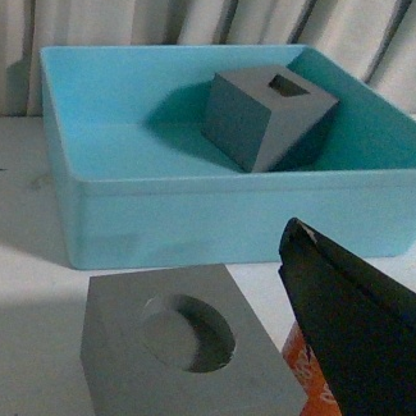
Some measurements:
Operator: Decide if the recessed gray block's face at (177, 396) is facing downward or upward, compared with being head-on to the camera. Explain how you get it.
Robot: Normal (right, down, forward): [0.21, -0.74, -0.64]
Result: up
